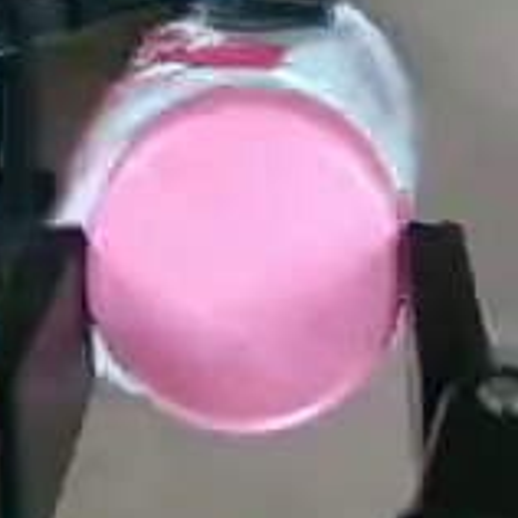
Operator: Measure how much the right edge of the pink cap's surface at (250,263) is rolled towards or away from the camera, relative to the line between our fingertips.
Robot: 0°
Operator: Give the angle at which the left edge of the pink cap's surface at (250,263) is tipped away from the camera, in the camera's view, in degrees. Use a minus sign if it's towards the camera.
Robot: 3
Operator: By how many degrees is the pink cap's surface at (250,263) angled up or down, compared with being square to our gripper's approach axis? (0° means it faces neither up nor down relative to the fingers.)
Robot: 3° up
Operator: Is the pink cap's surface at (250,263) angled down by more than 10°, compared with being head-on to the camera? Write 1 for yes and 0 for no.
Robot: 1
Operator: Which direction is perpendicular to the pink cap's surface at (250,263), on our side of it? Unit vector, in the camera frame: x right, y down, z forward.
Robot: x=-0.05, y=0.37, z=-0.93
